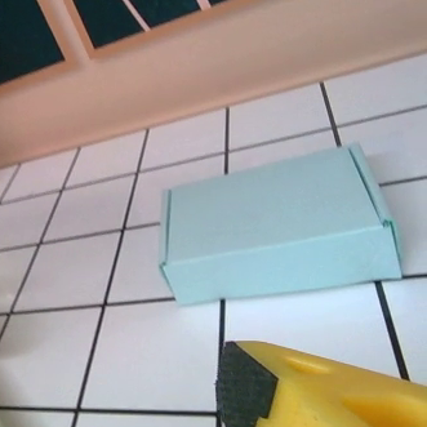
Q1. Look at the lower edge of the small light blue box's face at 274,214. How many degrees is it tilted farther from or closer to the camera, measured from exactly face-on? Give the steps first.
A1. Normal (right, down, forward): (-0.28, -0.74, -0.61)
Result: closer by 50°

